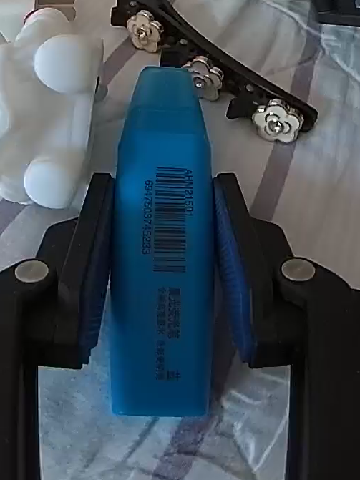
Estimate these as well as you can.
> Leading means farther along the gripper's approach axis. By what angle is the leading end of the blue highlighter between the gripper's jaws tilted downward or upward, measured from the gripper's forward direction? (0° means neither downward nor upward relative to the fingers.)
39 degrees up
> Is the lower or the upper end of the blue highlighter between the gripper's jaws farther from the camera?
upper
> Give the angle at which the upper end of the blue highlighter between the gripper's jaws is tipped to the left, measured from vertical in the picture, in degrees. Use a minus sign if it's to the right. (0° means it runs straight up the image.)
-2
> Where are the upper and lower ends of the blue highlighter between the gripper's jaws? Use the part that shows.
column 168, row 67 and column 157, row 417
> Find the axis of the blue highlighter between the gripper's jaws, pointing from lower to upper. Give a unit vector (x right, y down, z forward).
[0.01, -0.97, 0.25]
